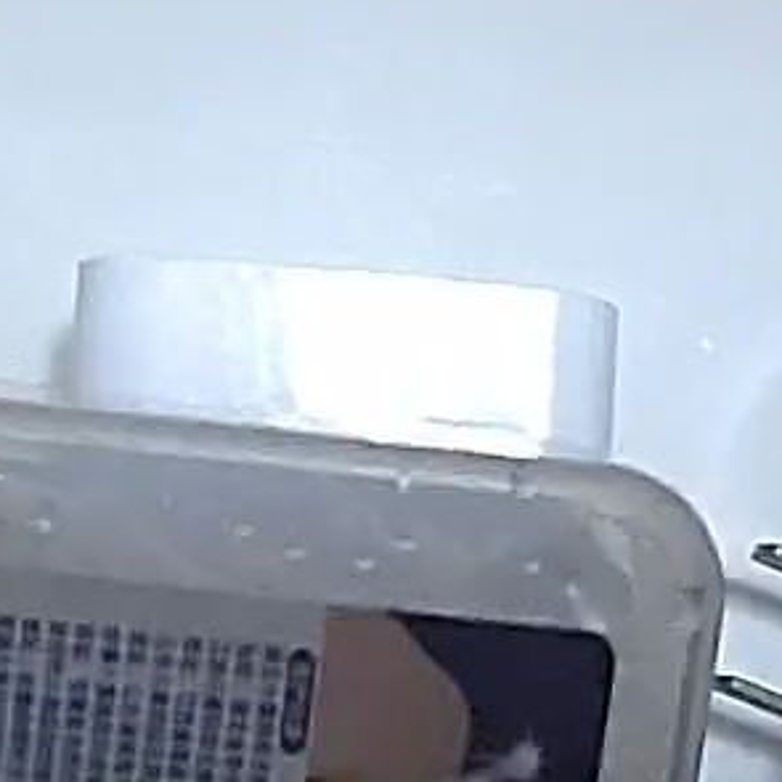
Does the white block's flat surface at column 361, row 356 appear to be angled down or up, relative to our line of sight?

Up

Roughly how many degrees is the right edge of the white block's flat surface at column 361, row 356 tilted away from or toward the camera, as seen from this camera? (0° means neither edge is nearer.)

6 deg away

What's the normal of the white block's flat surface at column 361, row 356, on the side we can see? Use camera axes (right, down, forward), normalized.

[0.12, -0.12, -0.99]

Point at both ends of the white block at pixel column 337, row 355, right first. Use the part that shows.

column 614, row 378 and column 60, row 334

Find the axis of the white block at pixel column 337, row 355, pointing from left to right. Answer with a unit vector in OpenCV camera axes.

[0.99, 0.08, 0.11]

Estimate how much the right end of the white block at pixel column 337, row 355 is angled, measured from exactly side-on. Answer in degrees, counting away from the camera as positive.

4

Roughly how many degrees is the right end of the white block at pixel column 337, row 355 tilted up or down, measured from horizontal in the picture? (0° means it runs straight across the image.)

4 deg down

